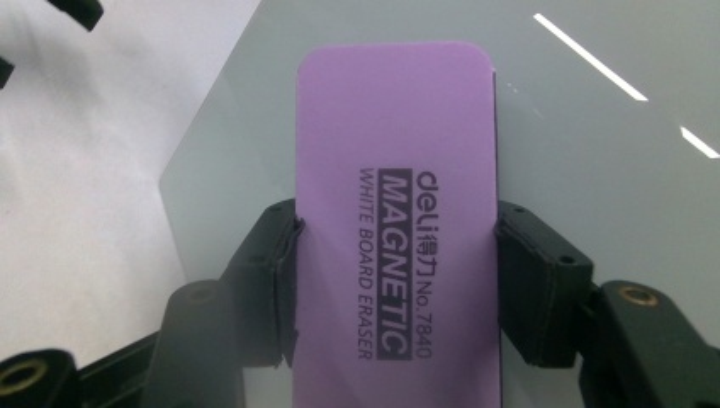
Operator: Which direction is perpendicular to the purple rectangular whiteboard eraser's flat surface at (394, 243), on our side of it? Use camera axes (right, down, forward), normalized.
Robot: x=-0.13, y=-0.05, z=-0.99
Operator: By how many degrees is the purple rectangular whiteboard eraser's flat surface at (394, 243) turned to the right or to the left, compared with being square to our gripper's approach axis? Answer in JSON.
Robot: {"direction": "left", "degrees": 8}
